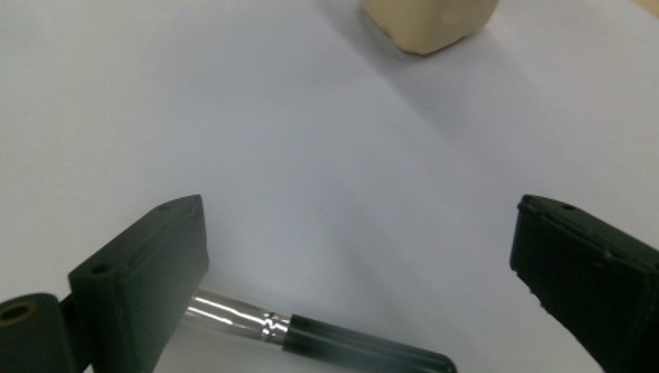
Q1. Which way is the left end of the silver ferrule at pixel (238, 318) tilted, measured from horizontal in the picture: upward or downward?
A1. upward

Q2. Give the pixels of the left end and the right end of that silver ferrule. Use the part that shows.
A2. (189, 303) and (286, 332)

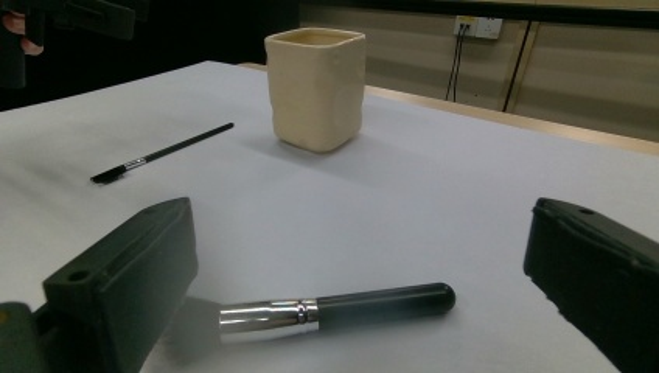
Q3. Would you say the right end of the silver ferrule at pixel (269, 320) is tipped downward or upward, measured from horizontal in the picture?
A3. upward

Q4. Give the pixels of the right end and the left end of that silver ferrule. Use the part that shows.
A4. (317, 313) and (219, 327)

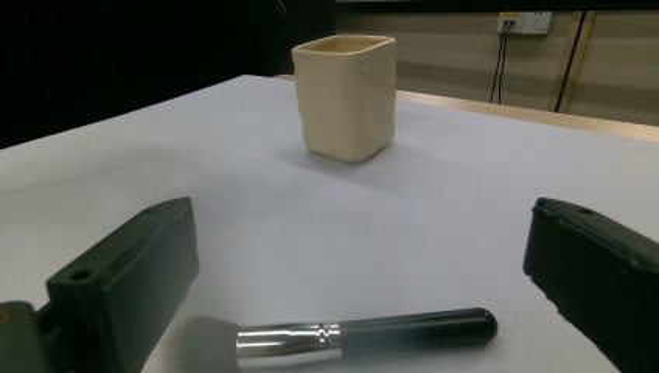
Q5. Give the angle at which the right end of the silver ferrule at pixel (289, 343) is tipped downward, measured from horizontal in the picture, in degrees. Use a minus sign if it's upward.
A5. -3

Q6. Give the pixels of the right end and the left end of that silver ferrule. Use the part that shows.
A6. (340, 341) and (236, 346)

